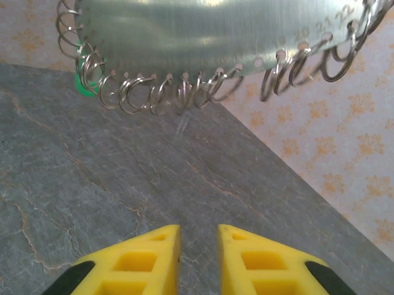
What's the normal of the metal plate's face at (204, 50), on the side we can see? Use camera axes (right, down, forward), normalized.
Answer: x=-0.38, y=0.13, z=-0.92
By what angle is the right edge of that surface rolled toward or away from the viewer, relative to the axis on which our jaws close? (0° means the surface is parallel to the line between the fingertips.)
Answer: 22° toward.
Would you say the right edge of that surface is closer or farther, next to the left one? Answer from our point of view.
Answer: Closer.
